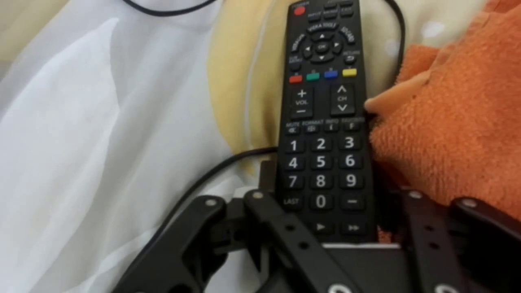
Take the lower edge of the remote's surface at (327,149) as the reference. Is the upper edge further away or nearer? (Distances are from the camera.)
further away

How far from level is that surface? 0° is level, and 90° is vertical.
12°

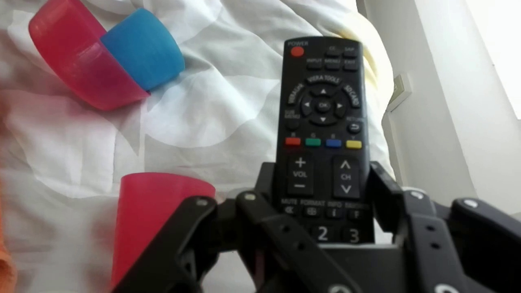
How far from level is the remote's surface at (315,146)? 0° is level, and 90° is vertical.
19°

